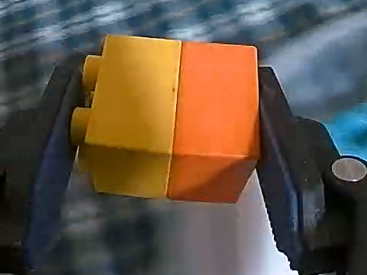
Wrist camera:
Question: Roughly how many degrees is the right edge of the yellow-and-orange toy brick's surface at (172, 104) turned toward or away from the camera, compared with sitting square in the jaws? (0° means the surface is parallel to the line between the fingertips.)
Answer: 0 degrees

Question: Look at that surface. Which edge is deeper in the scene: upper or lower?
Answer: Upper

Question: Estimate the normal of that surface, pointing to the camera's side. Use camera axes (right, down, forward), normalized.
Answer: x=0.03, y=-0.38, z=-0.93

